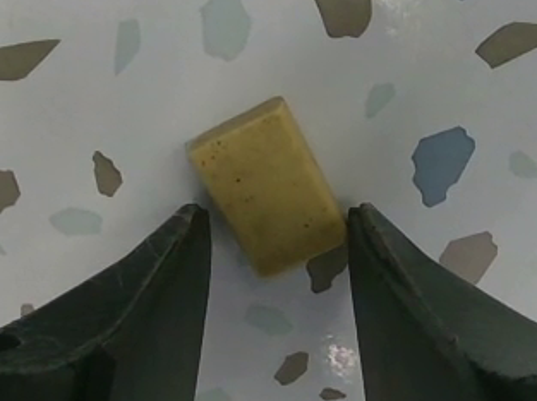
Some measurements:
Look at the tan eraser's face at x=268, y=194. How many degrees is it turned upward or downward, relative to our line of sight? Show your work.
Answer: Normal (right, down, forward): [-0.06, 0.31, -0.95]
Result: 18° downward
